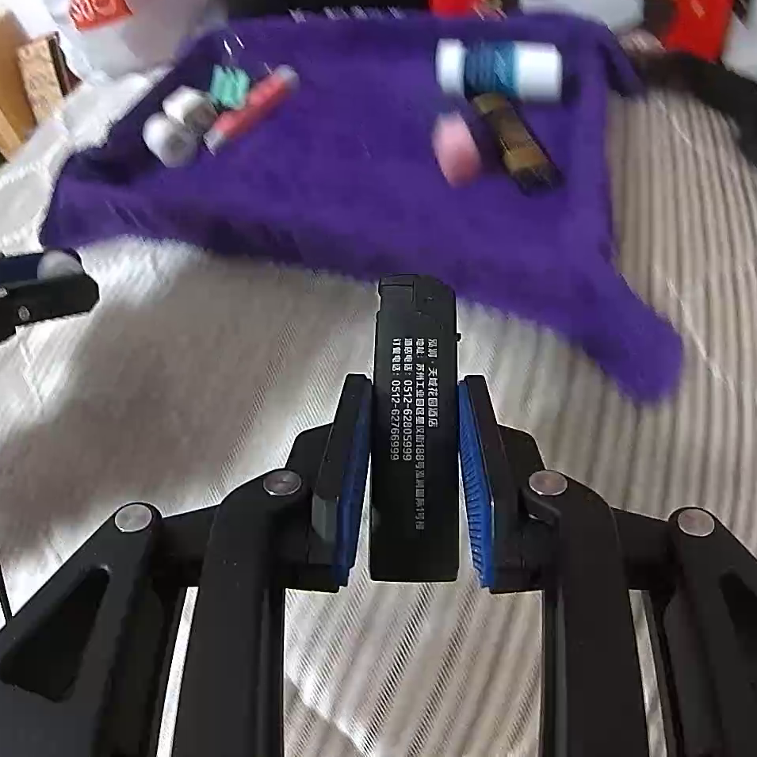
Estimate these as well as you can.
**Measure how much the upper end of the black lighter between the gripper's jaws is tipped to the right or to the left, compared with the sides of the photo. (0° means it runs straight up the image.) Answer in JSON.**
{"direction": "right", "degrees": 1}

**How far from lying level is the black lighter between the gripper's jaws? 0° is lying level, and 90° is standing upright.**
9°.

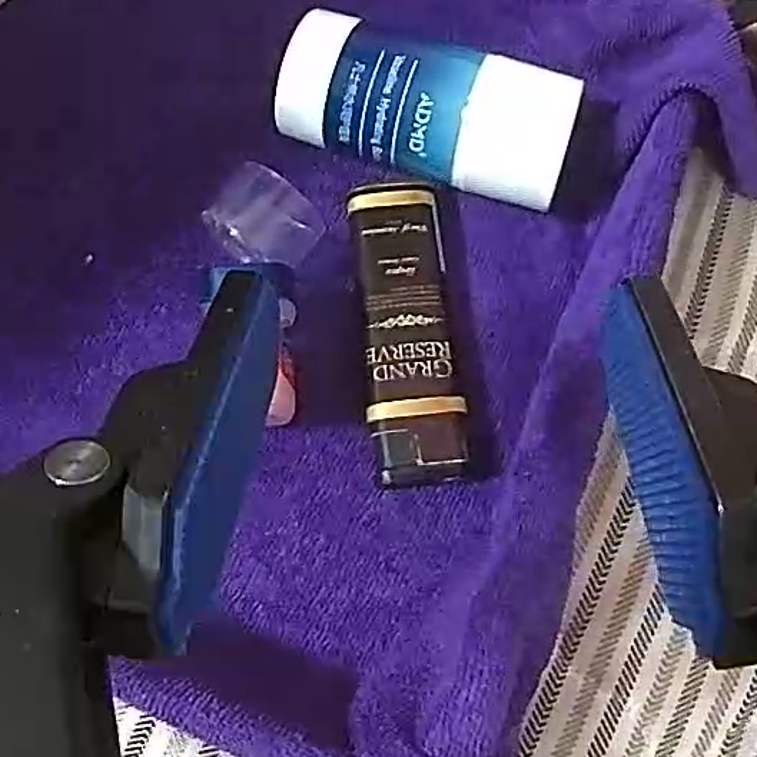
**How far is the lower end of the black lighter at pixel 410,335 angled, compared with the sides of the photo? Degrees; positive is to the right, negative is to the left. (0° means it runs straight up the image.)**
5

